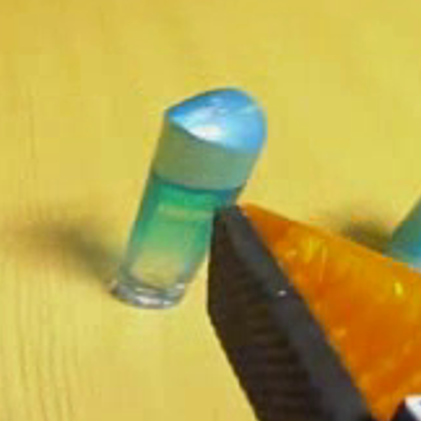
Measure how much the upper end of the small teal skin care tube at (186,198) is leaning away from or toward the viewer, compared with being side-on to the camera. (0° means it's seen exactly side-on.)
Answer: toward by 52°
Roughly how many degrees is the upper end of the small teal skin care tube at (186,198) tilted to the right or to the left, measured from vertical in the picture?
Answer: right by 21°
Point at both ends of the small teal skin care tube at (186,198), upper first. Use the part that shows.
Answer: (226,87) and (141,306)
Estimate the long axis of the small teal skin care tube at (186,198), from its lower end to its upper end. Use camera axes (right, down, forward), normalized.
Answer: (0.21, -0.60, -0.77)
